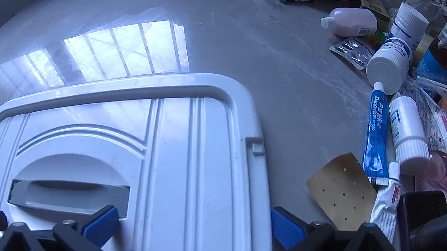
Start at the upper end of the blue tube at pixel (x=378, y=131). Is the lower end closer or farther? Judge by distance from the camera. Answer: closer
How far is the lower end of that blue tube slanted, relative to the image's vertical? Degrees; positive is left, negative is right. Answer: 4
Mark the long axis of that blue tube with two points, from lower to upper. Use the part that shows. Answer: (x=372, y=180) and (x=378, y=82)
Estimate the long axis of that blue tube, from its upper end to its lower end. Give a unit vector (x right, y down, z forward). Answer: x=-0.42, y=0.78, z=-0.46
